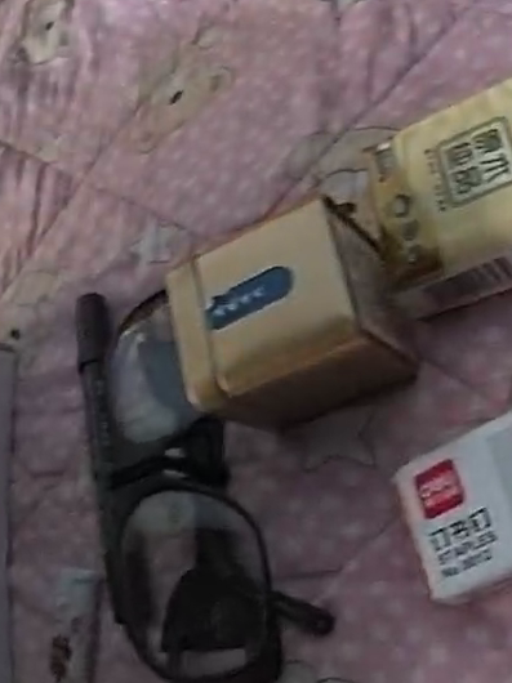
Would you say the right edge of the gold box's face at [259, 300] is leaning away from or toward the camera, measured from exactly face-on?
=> Toward the camera.
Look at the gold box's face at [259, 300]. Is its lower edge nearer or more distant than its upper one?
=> Nearer.
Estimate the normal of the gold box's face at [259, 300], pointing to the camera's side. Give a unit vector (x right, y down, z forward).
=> x=-0.51, y=-0.25, z=-0.82
